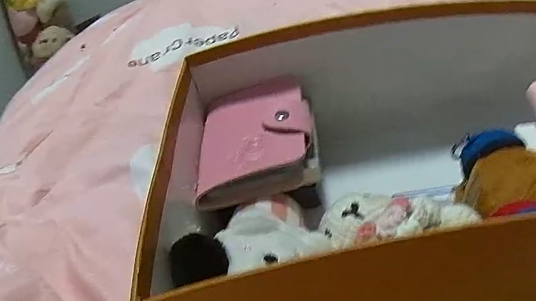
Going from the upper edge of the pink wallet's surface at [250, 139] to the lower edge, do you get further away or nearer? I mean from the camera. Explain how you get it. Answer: Normal (right, down, forward): (-0.25, -0.72, -0.64)
Result: Nearer.
